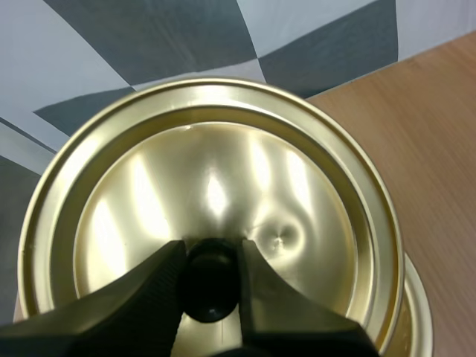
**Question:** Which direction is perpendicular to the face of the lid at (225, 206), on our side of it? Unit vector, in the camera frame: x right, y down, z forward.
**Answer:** x=-0.02, y=-0.10, z=-0.99

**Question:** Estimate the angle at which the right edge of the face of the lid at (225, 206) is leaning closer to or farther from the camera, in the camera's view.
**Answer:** 4° closer to the camera

